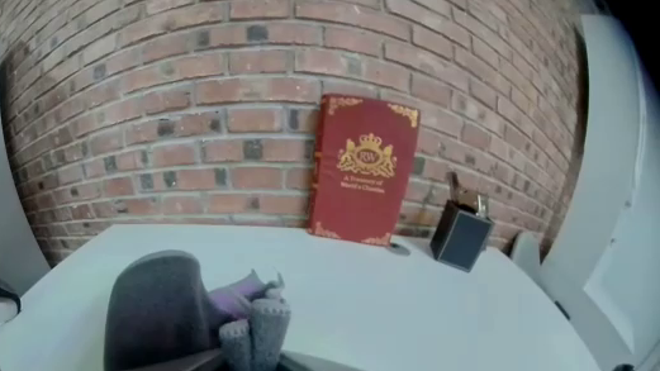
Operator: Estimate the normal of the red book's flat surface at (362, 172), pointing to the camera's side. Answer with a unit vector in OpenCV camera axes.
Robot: (0.03, 0.19, -0.98)
